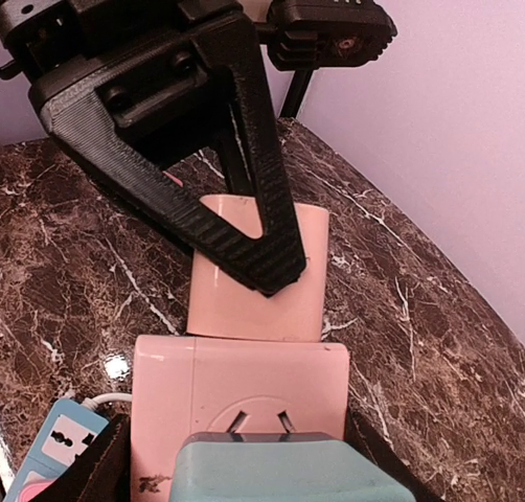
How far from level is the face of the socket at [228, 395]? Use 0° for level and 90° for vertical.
29 deg

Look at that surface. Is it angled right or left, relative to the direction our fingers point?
right

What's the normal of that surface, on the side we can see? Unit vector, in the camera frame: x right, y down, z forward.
[0.22, -0.26, -0.94]

